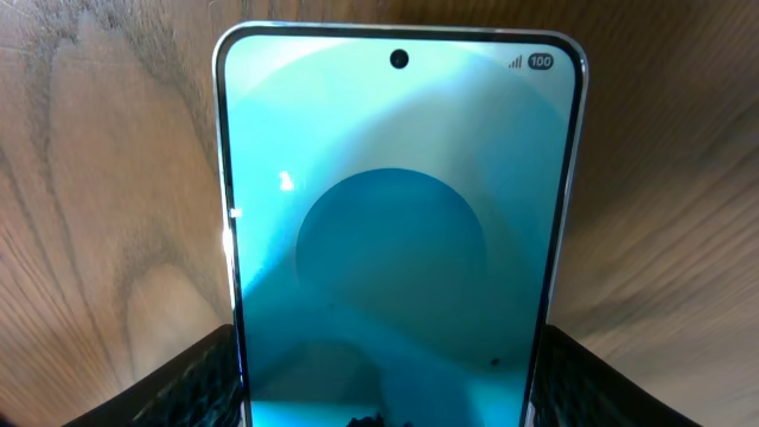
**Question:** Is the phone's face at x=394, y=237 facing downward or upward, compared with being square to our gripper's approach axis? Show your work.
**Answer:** Normal (right, down, forward): [-0.03, 0.27, -0.96]
Fingers: [0.01, -0.44, 0.90]
Result: Upward.

